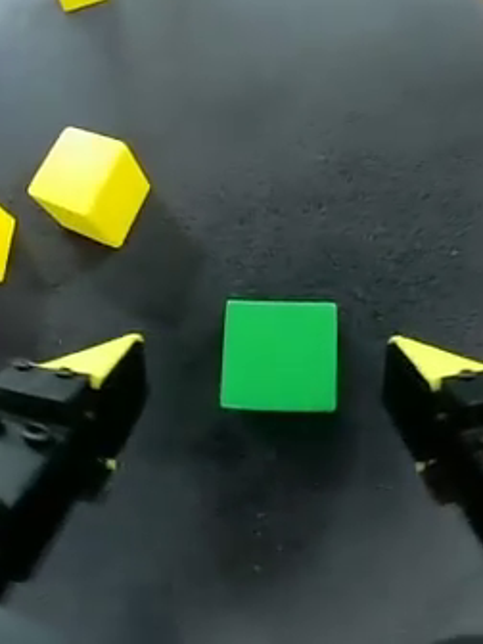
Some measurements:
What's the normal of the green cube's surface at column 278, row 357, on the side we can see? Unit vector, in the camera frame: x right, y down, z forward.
x=-0.10, y=-0.18, z=-0.98

